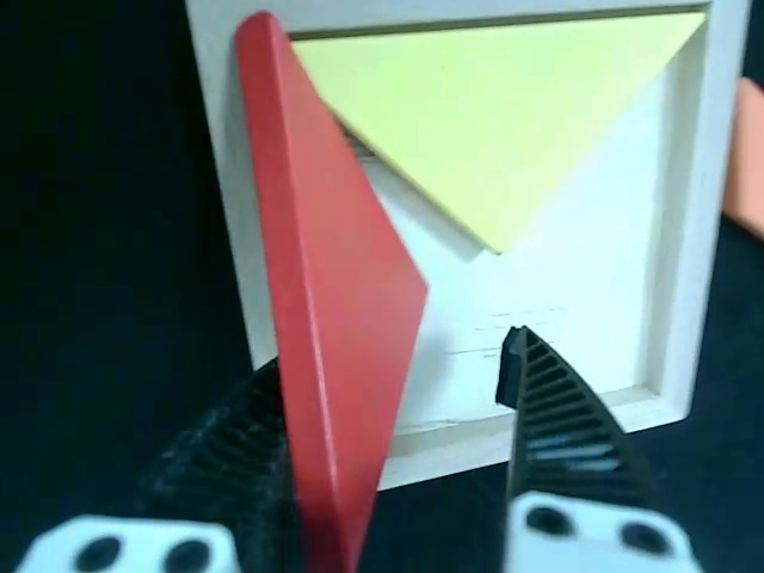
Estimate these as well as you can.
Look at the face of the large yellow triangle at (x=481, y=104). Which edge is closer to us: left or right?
the left edge
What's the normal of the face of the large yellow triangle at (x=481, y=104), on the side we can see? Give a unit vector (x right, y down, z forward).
(0.25, 0.33, -0.91)
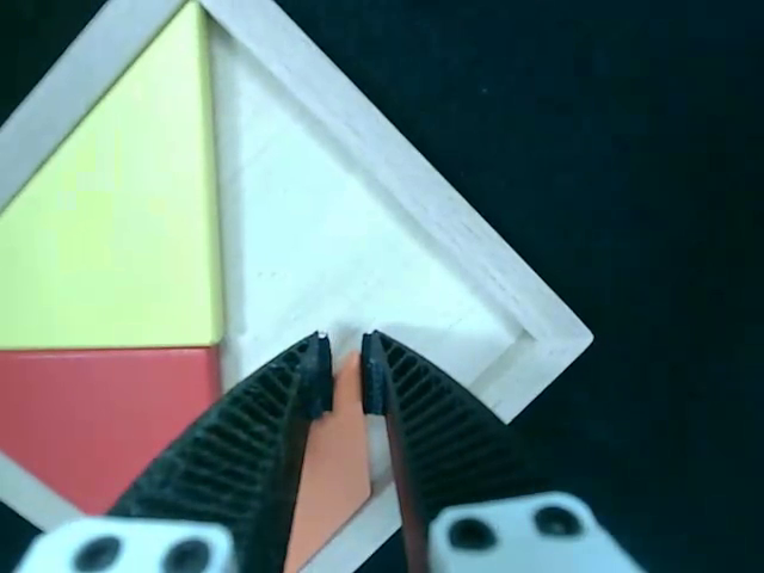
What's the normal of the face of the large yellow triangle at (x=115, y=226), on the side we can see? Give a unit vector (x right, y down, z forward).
(0.06, 0.22, -0.97)
